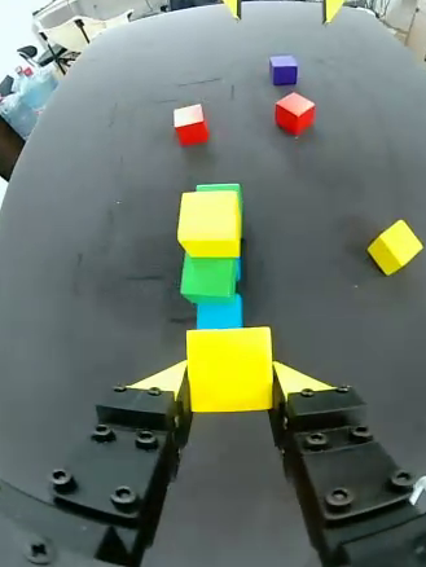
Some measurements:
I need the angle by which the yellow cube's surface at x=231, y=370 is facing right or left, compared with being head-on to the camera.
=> Left by 1 degree
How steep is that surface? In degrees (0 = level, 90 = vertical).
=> 12 degrees
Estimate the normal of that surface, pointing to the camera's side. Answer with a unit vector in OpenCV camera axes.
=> [-0.08, -0.41, -0.91]
